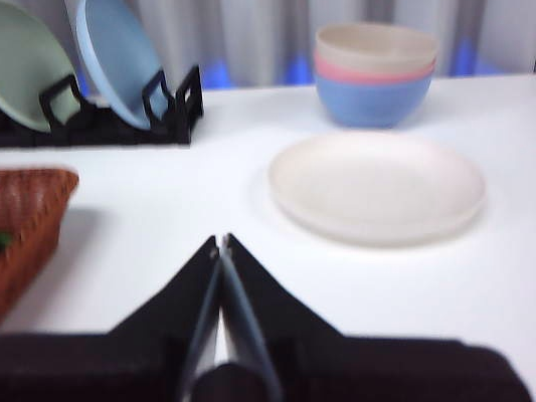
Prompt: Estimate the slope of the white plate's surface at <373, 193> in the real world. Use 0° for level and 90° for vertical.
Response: 3°

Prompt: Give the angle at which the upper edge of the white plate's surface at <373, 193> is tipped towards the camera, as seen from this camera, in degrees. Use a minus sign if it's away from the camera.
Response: -56

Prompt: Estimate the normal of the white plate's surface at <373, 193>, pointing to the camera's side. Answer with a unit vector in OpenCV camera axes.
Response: x=-0.04, y=-0.82, z=-0.57

